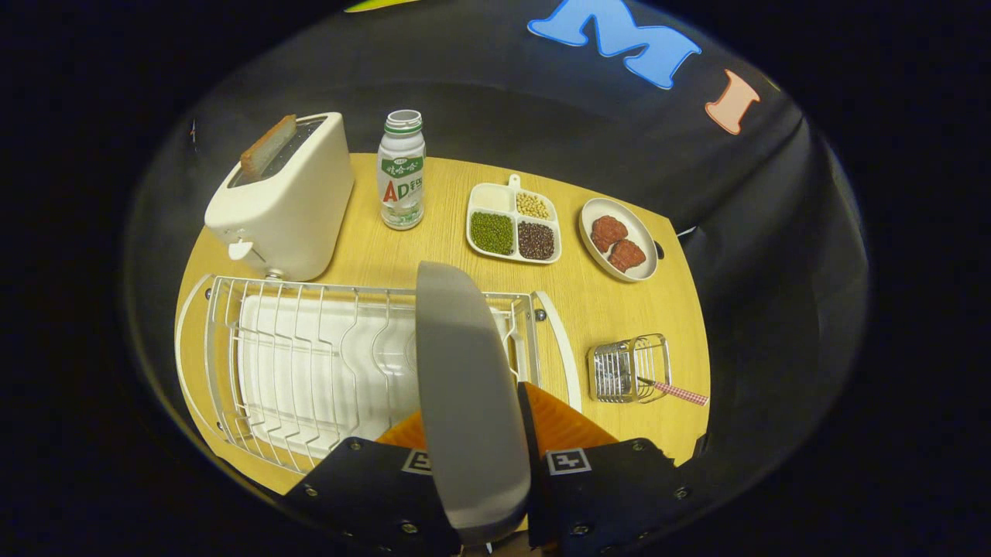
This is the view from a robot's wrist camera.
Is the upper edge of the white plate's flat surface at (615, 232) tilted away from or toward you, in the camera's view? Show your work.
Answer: Normal (right, down, forward): x=0.25, y=-0.37, z=-0.89
Result: Away
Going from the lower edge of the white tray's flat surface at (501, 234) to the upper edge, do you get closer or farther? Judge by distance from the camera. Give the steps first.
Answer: Normal (right, down, forward): x=0.30, y=-0.37, z=-0.88
Result: Farther
